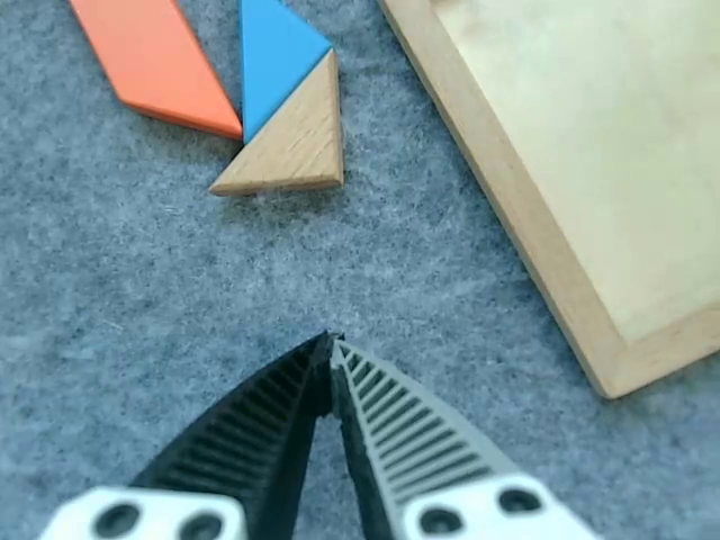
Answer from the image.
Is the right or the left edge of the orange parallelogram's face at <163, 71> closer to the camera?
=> Right
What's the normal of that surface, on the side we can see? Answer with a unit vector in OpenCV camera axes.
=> x=-0.09, y=-0.07, z=-0.99
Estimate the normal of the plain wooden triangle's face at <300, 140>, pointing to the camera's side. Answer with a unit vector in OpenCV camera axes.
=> x=-0.12, y=-0.11, z=-0.99
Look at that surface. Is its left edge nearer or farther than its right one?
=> Farther
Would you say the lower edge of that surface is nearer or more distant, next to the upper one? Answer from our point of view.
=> Nearer
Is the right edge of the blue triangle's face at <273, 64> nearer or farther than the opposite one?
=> Nearer
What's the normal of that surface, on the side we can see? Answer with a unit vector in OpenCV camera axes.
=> x=-0.10, y=-0.07, z=-0.99
